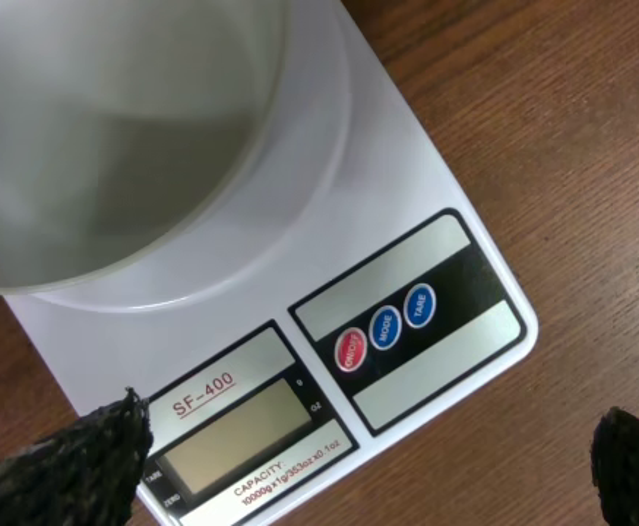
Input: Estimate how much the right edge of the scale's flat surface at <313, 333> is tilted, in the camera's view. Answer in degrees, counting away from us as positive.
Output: -3
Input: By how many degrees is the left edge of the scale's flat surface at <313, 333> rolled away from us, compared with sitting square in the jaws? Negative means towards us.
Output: -5
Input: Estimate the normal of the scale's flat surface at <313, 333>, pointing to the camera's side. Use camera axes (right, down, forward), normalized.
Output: [-0.04, 0.05, -1.00]
